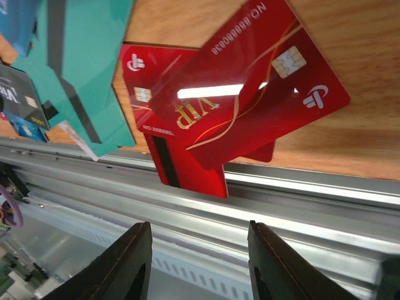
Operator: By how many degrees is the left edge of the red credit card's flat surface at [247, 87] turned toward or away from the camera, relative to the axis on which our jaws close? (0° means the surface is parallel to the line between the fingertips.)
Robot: Away by 27°.
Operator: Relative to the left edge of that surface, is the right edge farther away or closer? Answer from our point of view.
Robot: Closer.
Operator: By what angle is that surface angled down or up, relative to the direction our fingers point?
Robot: Down by 12°.
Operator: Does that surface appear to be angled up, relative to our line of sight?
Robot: No.
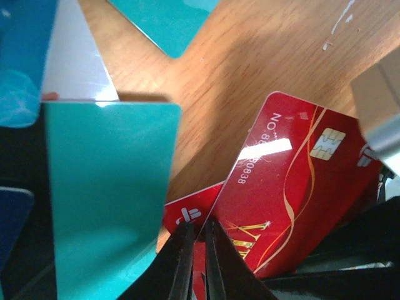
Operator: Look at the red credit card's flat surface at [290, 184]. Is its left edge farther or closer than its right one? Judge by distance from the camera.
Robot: Closer.
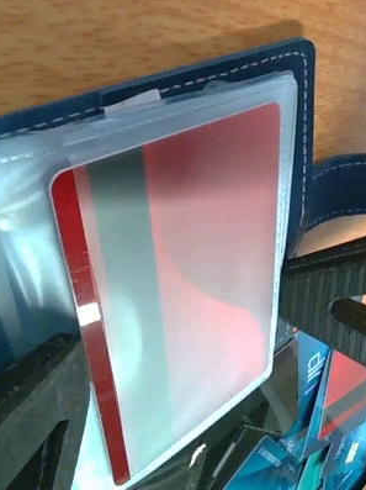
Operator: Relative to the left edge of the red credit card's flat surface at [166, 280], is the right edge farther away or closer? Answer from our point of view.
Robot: Farther away.
